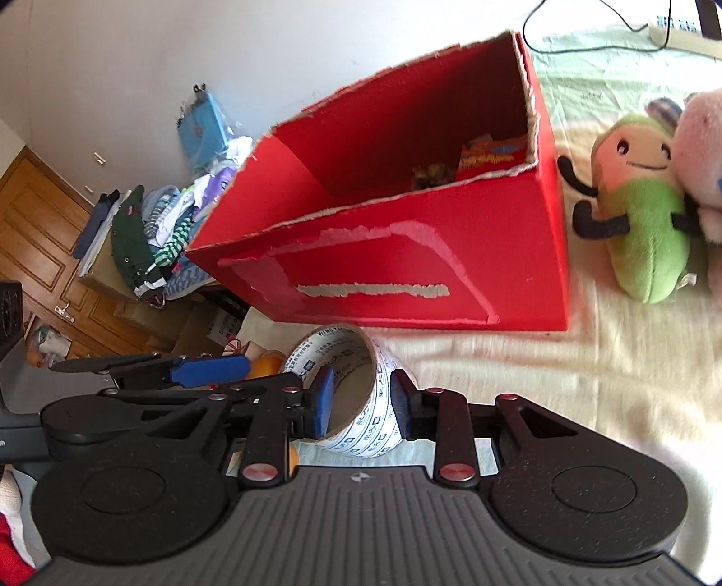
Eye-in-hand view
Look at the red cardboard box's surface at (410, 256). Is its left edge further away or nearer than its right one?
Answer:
Further away.
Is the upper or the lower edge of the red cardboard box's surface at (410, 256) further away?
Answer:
Lower.
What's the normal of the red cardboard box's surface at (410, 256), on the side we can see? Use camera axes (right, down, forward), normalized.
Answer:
x=-0.30, y=0.85, z=-0.43
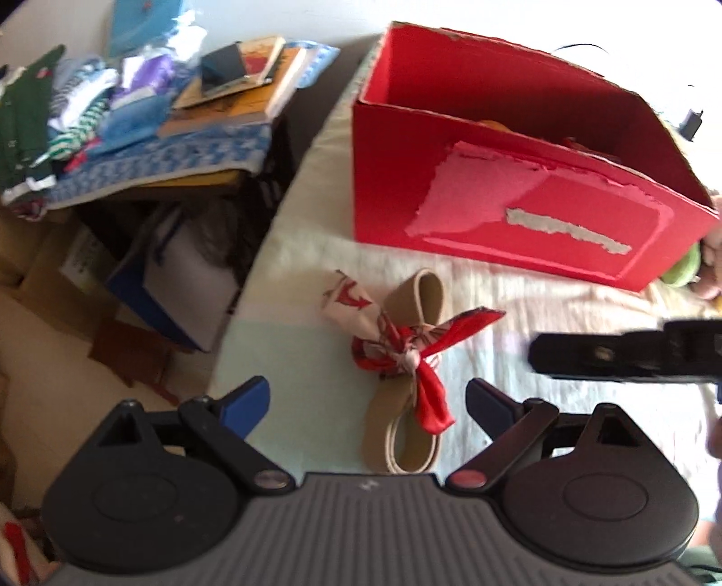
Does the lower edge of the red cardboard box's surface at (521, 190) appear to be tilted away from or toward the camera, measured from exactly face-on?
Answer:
Away.
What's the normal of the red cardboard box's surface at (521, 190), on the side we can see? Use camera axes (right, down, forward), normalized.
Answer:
x=-0.16, y=0.87, z=-0.46
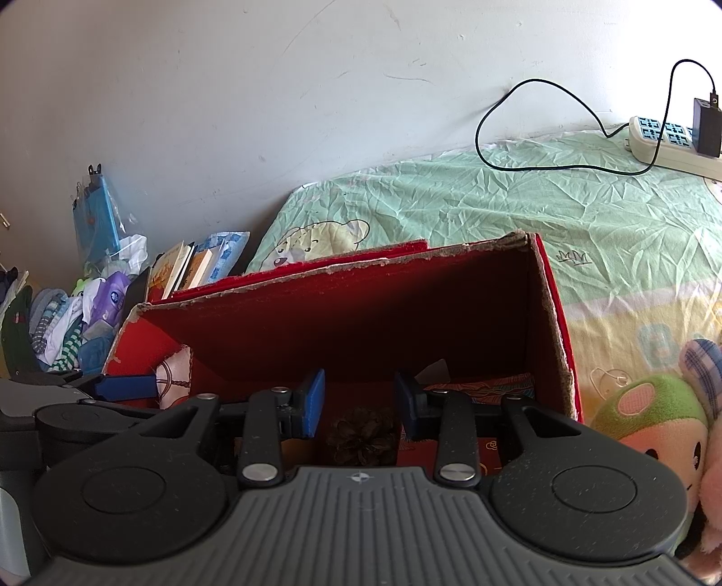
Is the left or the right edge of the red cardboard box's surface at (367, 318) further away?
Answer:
Left.
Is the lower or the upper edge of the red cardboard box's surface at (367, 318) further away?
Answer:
Lower.
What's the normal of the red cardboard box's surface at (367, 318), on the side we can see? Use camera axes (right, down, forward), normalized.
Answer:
x=-0.16, y=0.75, z=-0.64
